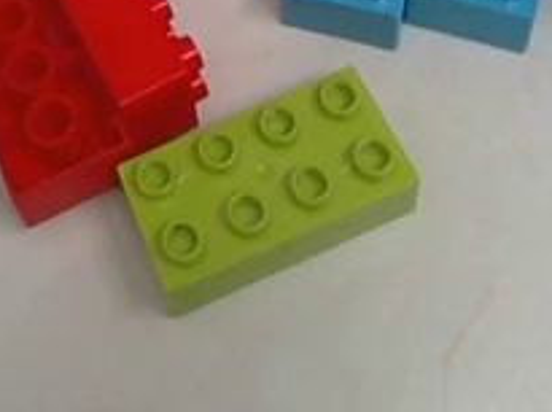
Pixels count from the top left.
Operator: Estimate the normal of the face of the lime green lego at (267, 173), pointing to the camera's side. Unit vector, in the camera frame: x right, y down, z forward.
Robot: [-0.01, -0.34, -0.94]
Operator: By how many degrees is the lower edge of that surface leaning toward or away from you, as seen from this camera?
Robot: toward by 22°
